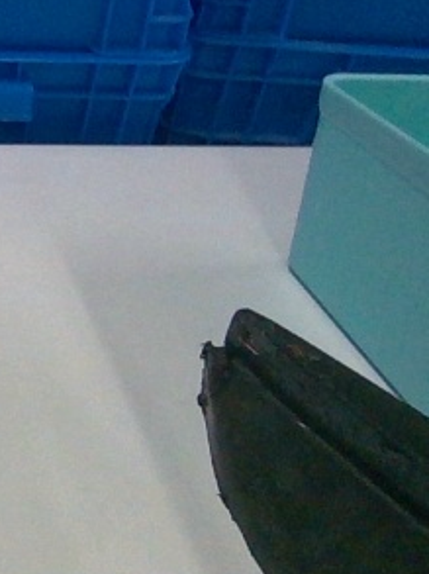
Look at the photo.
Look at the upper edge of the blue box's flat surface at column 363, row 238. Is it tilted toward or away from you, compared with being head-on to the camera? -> Toward
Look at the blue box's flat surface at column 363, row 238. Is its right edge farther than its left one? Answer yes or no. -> No
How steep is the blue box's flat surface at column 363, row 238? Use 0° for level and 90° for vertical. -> 85°
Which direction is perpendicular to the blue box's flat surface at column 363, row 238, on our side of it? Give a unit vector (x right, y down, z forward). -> [-0.92, 0.09, -0.39]
